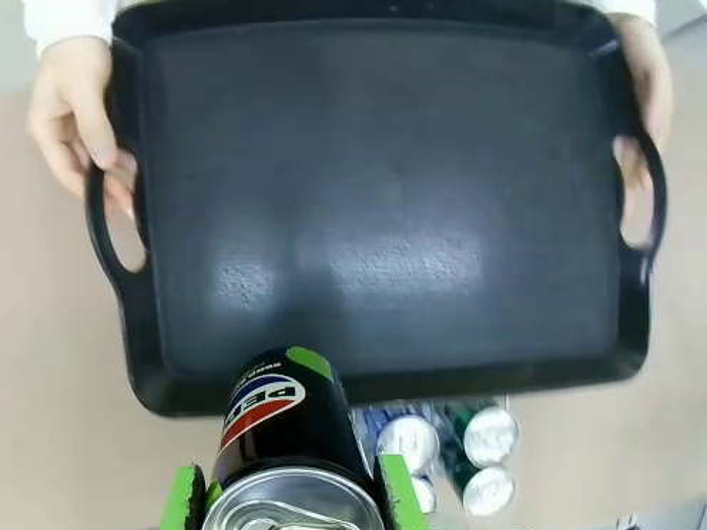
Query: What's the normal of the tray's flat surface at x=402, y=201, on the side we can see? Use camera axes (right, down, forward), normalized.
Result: (0.10, 0.05, -0.99)
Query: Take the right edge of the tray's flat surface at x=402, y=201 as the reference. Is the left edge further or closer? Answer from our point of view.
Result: Closer.
